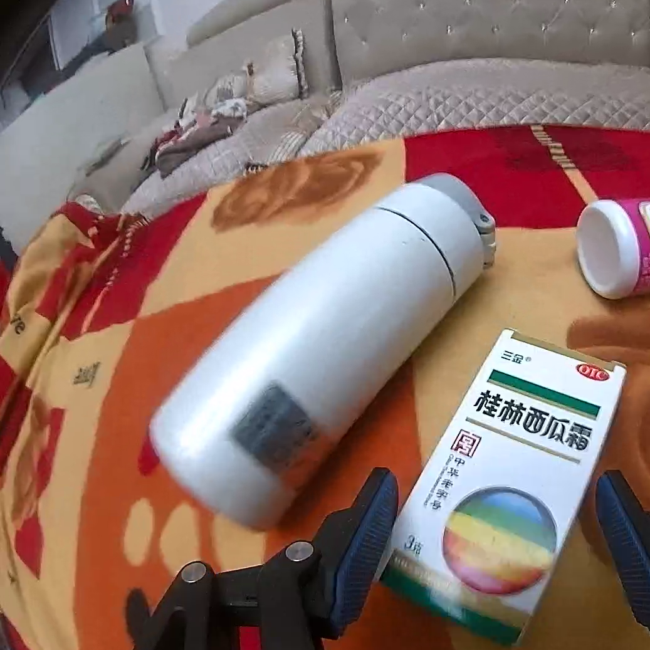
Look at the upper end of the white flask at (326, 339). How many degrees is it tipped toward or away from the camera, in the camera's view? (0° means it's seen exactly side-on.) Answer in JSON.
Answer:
{"direction": "away", "degrees": 19}
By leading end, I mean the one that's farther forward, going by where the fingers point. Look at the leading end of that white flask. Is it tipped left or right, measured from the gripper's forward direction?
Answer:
Right.
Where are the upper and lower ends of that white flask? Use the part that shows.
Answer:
(479, 200) and (196, 498)
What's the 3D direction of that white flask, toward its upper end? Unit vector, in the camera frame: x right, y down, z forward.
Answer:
(0.69, -0.67, 0.27)
